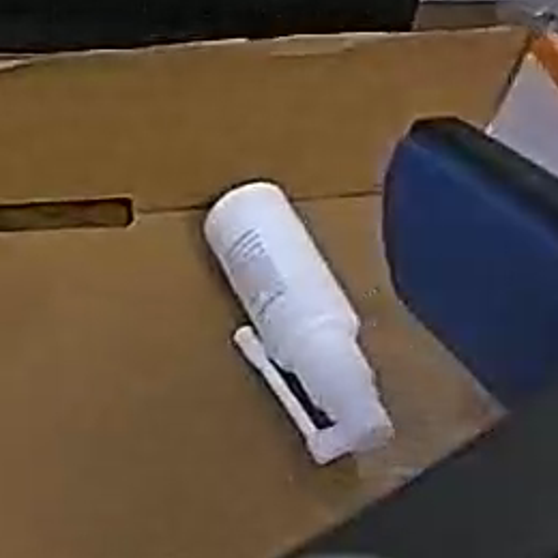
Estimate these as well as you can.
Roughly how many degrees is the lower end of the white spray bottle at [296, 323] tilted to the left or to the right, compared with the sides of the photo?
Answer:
right by 23°
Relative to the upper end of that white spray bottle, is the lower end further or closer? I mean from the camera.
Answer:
closer
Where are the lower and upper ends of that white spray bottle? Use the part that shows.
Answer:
[354, 460] and [238, 185]
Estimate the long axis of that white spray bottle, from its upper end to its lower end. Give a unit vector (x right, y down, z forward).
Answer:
(0.36, 0.83, -0.42)
